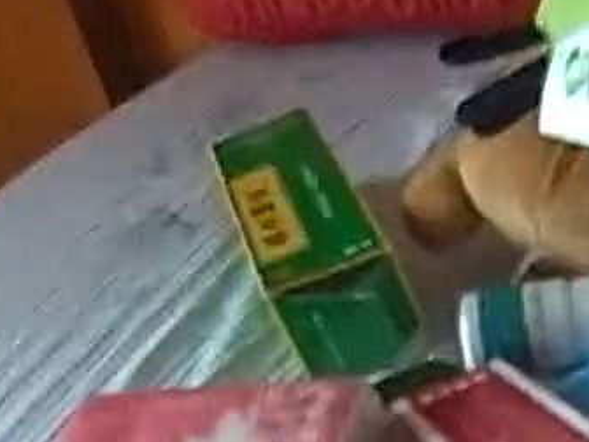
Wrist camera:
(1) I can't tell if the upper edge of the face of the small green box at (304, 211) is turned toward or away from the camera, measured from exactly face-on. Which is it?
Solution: Away from the camera.
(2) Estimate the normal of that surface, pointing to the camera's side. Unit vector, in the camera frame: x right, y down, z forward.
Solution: x=-0.28, y=-0.82, z=-0.50
